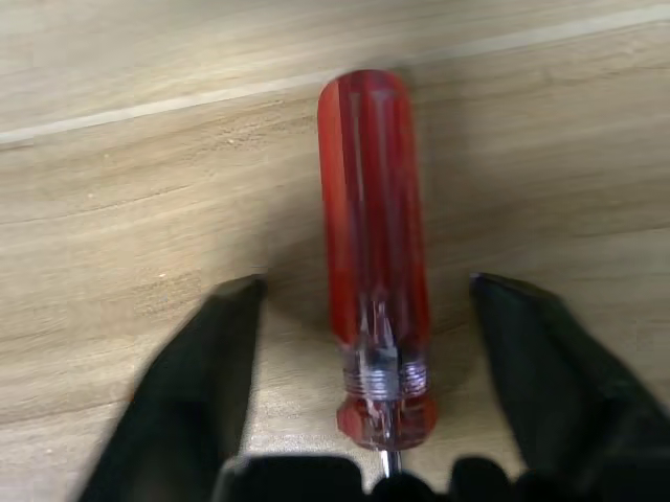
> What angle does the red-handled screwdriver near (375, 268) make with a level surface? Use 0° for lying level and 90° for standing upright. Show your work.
Ends: upper (358, 70); lower (393, 475)
Axis, lower to upper (right, down, forward): x=-0.08, y=-1.00, z=0.03
Up: x=-0.08, y=-0.06, z=-1.00
Result: 2 deg
